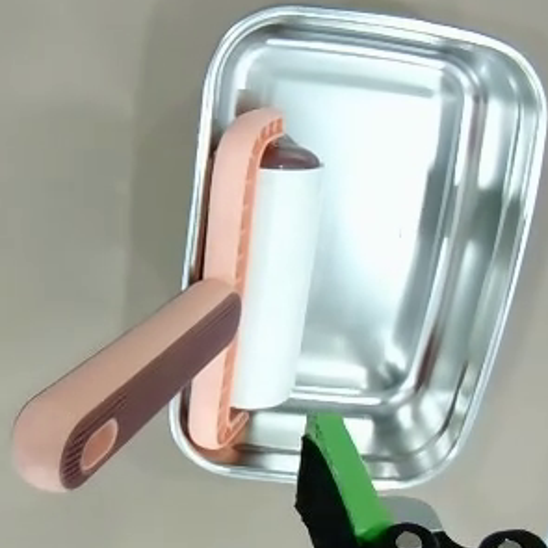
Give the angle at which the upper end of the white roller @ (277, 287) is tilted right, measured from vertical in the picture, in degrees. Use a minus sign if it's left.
6
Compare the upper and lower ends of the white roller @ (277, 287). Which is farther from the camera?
The lower end
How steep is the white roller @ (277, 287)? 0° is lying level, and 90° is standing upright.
2 degrees
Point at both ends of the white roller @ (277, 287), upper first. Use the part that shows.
(288, 163) and (262, 411)
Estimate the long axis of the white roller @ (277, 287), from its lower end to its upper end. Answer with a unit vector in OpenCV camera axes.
[0.09, -0.95, -0.31]
